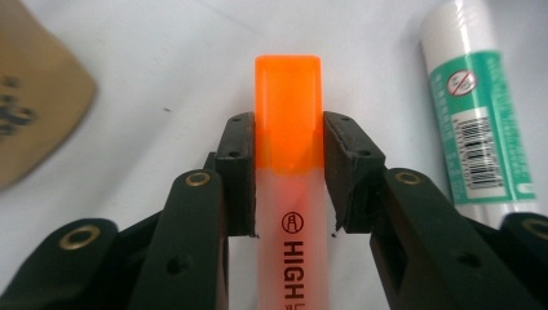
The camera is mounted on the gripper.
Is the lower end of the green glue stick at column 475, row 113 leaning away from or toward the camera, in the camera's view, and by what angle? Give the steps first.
Ends: lower column 501, row 226; upper column 449, row 2
Axis, upper to lower (right, down, forward): (0.06, 0.97, -0.22)
Result: 16 deg toward
